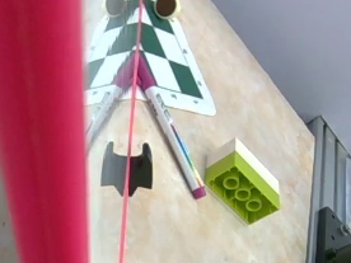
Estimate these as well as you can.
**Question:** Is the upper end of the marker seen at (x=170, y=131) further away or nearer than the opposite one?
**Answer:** Further away

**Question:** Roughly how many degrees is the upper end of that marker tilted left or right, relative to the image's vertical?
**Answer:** 25 degrees left

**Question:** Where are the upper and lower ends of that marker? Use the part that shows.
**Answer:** (x=138, y=63) and (x=201, y=197)

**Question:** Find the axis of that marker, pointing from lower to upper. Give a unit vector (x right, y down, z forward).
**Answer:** (-0.43, -0.87, 0.23)

